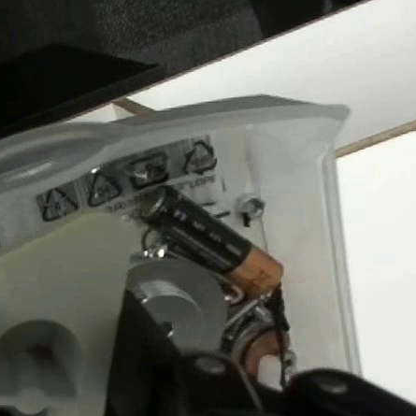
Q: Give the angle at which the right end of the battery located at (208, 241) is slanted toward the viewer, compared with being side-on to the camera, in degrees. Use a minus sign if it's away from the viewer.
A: -24
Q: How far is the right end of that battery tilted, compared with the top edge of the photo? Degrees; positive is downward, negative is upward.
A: 36
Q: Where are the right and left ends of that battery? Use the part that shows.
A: (275, 289) and (146, 196)
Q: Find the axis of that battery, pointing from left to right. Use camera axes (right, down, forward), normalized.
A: [0.72, 0.58, 0.38]
